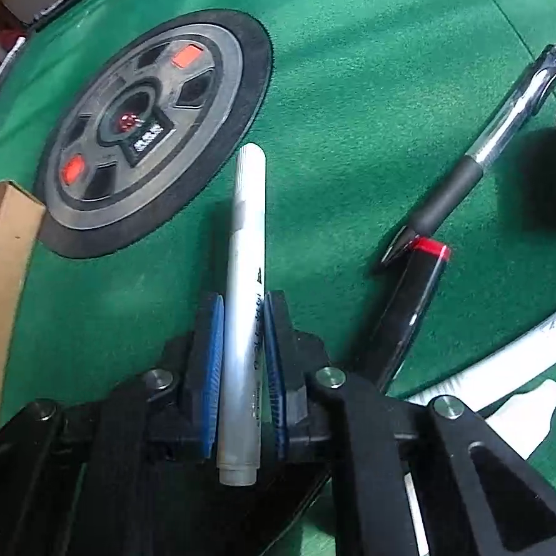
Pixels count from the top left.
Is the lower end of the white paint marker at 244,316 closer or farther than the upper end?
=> Closer.
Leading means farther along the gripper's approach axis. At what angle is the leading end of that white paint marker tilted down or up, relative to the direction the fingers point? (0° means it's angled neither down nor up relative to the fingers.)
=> 36° up.
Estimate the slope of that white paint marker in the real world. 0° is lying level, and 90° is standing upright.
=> 8°.
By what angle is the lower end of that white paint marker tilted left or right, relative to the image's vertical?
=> 3° left.
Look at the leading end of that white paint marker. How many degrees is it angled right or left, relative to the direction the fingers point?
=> 3° right.
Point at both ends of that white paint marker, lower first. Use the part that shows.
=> 235,485 and 252,144
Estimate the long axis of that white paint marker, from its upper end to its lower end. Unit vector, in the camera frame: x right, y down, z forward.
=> [0.00, 0.88, -0.47]
